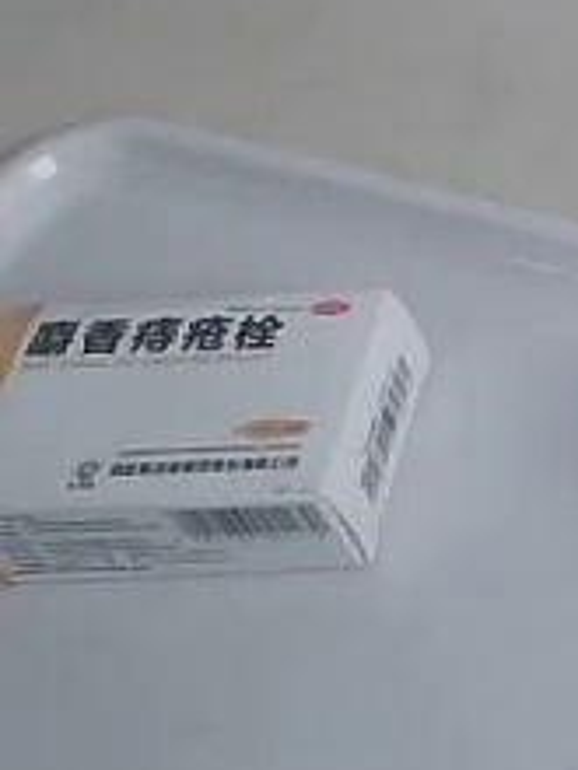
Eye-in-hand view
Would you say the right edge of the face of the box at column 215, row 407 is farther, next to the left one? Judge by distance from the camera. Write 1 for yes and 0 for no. 0
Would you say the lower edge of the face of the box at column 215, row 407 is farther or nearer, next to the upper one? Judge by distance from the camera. nearer
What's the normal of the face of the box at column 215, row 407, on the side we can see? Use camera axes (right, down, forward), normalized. x=-0.35, y=-0.56, z=-0.75
